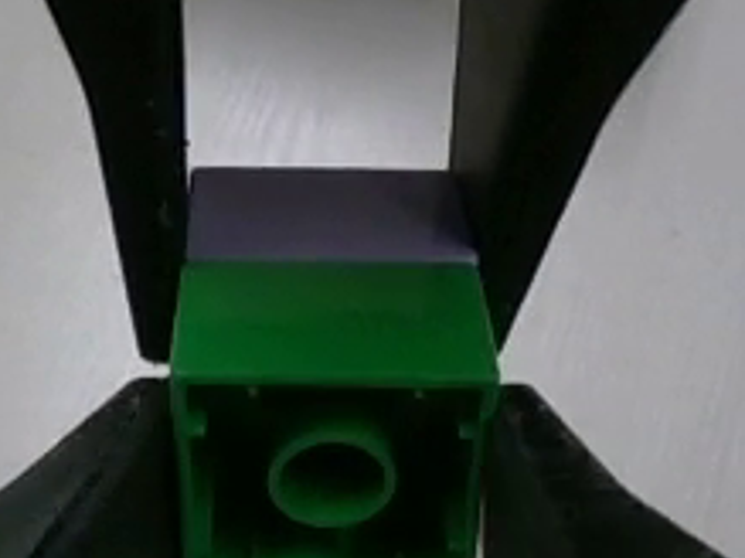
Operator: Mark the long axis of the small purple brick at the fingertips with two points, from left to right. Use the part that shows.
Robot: (x=188, y=218) and (x=474, y=217)
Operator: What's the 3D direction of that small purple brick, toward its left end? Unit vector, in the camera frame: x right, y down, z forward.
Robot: x=-1.00, y=0.01, z=-0.09
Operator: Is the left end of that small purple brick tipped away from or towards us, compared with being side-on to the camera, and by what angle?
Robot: Towards us by 3°
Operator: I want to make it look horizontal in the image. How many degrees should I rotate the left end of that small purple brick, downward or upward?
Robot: 0°
